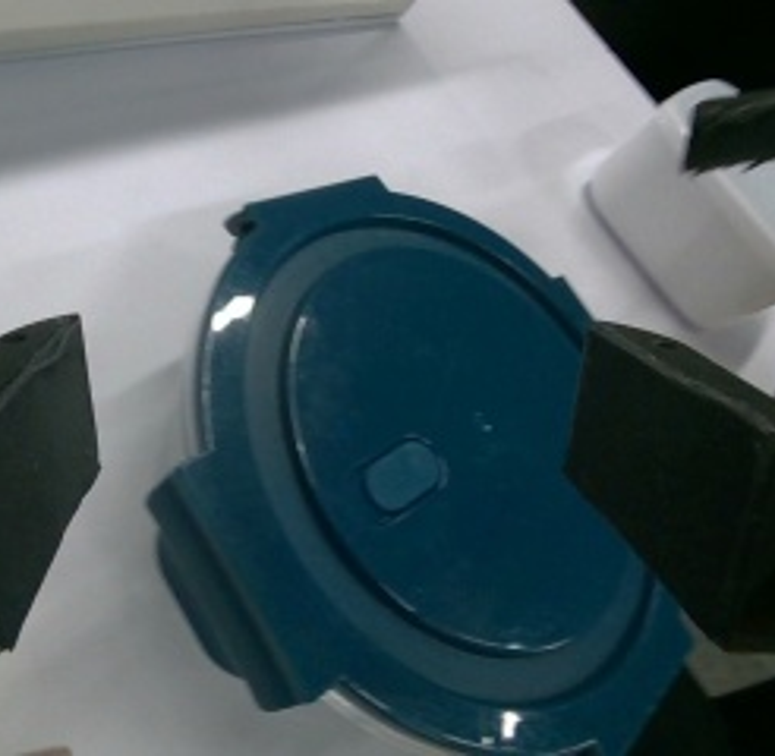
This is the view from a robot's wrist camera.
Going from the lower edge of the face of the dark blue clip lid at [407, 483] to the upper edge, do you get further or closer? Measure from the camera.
further
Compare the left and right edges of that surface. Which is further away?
right
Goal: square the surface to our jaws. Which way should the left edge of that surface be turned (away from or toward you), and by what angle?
turn it 26 degrees away from me
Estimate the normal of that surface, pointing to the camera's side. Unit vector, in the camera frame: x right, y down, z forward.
[0.55, -0.43, -0.72]
